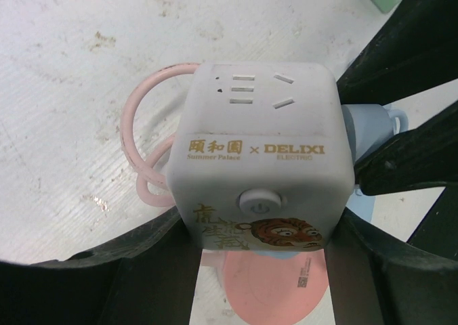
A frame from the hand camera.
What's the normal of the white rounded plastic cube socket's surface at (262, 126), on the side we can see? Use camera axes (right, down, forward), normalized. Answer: x=-0.09, y=-0.57, z=-0.82
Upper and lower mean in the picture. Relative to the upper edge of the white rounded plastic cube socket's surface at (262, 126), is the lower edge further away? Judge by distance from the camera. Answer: No.
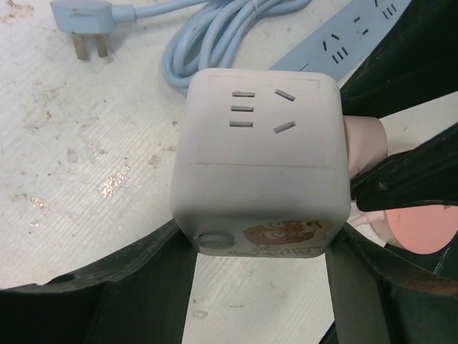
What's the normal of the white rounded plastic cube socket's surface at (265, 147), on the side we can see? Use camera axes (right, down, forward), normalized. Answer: x=-0.07, y=-0.38, z=-0.92
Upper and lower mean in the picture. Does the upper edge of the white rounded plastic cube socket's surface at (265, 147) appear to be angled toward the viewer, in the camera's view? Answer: No.
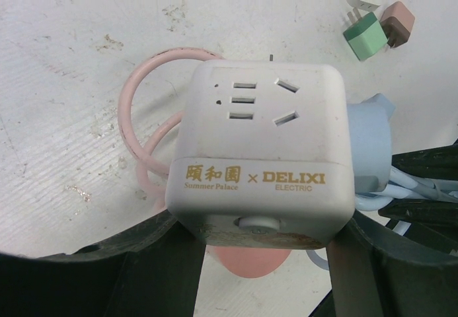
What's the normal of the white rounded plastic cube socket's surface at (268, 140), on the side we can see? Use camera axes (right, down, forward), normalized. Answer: x=-0.13, y=-0.48, z=-0.87
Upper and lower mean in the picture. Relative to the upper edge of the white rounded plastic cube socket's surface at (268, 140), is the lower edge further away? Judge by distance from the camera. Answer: No.
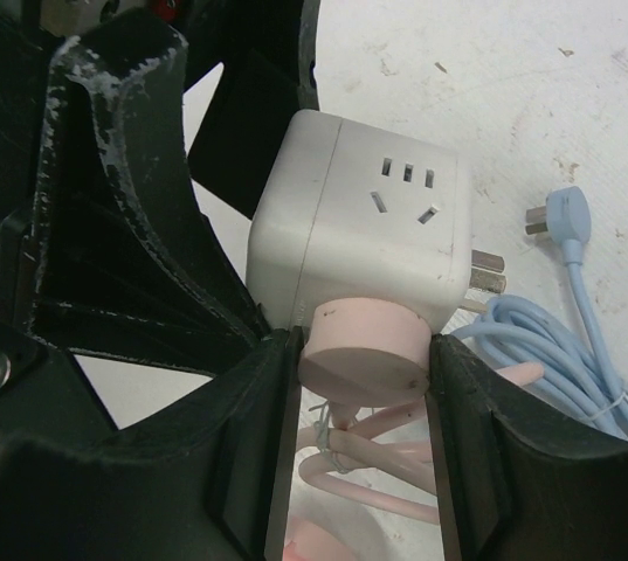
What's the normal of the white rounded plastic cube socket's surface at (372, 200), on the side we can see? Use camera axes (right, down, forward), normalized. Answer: x=0.11, y=-0.55, z=-0.83
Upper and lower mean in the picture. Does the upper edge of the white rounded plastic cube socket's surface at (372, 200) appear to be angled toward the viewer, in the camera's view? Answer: No.
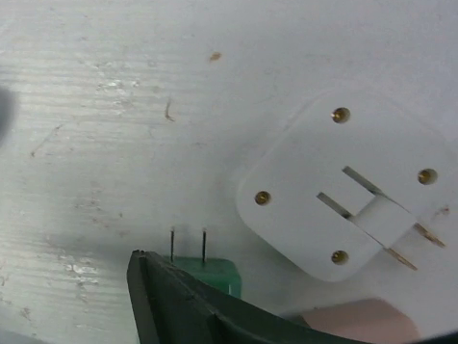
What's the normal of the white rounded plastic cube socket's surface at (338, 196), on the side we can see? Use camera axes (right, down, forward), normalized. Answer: x=0.12, y=0.07, z=-0.99
